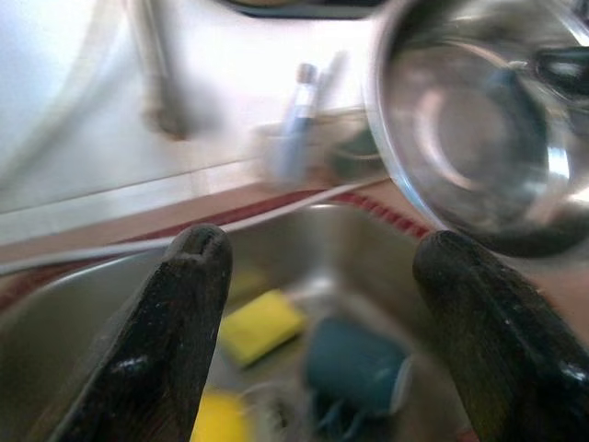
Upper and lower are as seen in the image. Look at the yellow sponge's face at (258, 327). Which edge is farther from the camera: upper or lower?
the upper edge
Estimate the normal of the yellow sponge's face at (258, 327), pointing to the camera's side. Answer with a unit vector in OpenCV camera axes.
[0.01, -0.73, -0.68]
